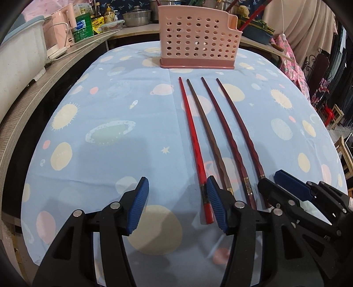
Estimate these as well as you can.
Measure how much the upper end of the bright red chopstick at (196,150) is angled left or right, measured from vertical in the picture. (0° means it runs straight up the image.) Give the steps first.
Ends: upper (179,77); lower (209,223)
Result: Left by 12 degrees
